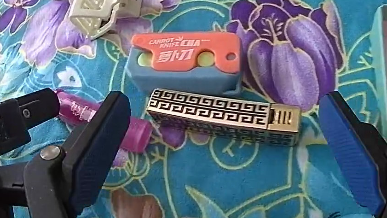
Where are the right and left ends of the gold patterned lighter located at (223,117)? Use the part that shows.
(299,128) and (147,102)
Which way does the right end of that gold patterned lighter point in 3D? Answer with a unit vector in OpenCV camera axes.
[0.93, 0.18, -0.32]
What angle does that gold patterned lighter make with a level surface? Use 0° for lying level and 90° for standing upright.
1 degree
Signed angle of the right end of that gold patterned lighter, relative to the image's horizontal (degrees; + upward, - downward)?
-10
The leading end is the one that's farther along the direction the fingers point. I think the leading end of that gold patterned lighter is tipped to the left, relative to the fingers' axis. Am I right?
yes
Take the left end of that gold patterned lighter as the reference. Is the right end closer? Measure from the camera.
yes
